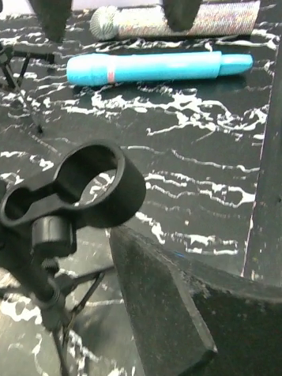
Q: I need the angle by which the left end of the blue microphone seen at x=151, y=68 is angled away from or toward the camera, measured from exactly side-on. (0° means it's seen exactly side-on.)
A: 0°
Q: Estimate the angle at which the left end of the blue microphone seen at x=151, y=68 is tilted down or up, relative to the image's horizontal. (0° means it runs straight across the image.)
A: 2° down
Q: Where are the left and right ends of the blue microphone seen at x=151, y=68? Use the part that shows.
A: x=66, y=71 and x=252, y=64
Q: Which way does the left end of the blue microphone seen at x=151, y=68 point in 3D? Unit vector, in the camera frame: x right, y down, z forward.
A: (-1.00, -0.09, -0.01)
